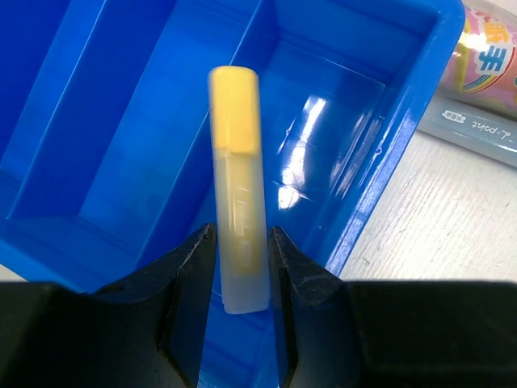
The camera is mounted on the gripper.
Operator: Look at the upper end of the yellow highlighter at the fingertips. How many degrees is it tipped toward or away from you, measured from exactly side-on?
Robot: toward by 5°
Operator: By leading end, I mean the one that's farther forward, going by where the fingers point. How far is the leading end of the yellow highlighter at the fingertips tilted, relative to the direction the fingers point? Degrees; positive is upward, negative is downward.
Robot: 45
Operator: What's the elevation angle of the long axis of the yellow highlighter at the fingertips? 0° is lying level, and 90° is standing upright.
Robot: 5°
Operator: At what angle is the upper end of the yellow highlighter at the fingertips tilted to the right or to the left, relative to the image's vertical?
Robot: left by 3°
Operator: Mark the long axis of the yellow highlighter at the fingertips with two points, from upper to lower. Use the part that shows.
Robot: column 234, row 66 and column 246, row 313
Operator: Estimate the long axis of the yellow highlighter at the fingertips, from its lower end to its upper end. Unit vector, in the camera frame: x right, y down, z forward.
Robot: (-0.04, -0.99, -0.09)
